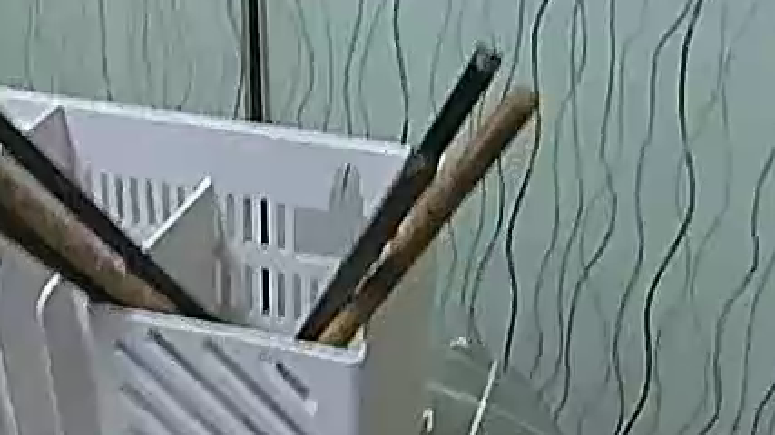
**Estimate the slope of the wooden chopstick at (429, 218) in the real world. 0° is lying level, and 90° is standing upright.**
61°

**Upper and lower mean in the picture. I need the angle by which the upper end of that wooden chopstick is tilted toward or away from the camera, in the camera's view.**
Toward the camera by 42°

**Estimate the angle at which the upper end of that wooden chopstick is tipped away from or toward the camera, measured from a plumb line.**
Toward the camera by 16°

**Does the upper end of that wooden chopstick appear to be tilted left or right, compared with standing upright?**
Right

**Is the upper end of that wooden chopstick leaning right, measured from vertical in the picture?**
Yes

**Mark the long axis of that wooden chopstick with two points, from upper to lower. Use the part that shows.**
(527, 87) and (330, 348)

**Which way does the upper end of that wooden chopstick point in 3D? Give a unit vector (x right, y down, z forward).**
x=0.43, y=-0.60, z=-0.67

